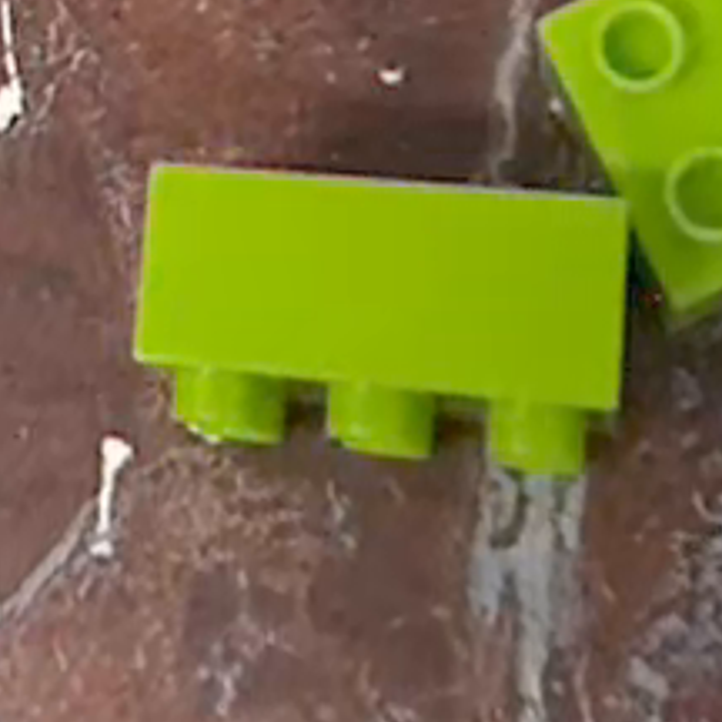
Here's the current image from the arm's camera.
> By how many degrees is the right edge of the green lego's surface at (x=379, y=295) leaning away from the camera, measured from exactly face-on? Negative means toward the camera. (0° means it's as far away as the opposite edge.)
-5
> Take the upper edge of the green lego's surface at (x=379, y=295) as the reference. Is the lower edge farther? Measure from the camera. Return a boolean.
false
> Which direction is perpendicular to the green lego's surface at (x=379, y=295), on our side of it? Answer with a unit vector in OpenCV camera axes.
x=-0.10, y=-0.12, z=-0.99
